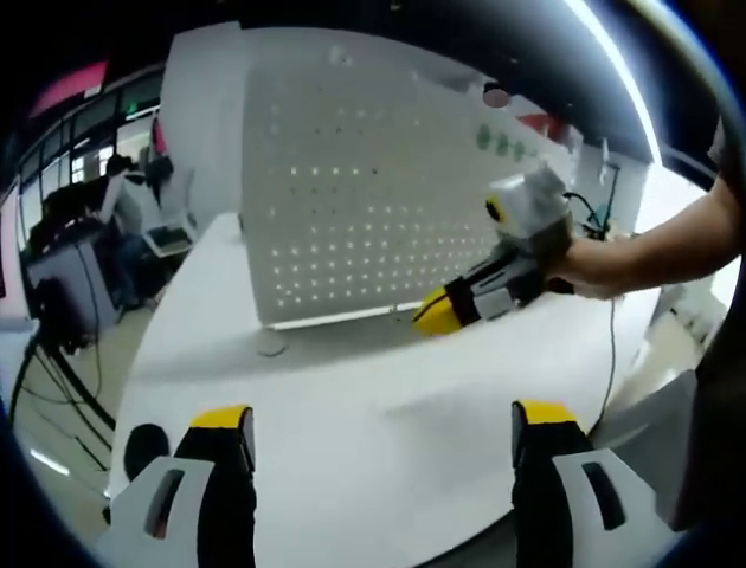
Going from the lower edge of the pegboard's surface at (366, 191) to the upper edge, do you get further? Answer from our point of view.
No.
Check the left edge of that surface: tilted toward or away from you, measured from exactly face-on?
Toward me.
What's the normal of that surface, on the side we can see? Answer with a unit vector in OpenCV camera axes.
x=0.37, y=0.49, z=-0.79
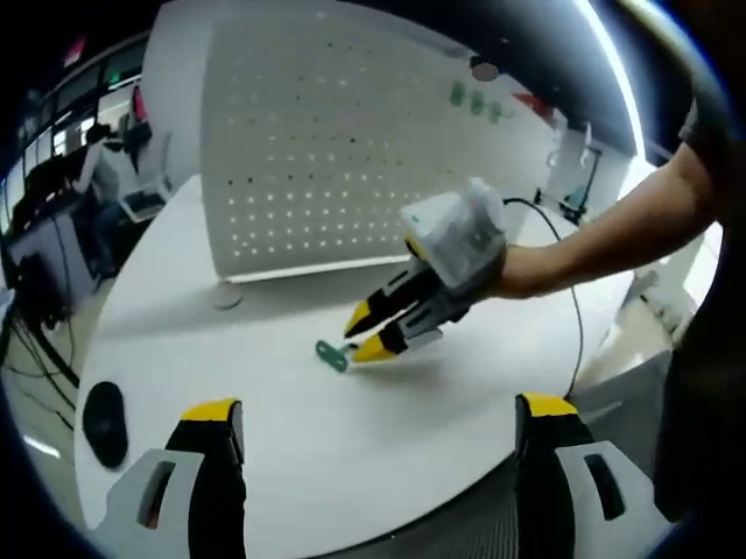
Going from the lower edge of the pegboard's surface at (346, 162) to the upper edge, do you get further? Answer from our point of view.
No.
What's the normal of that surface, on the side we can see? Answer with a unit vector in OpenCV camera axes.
x=0.43, y=0.59, z=-0.68
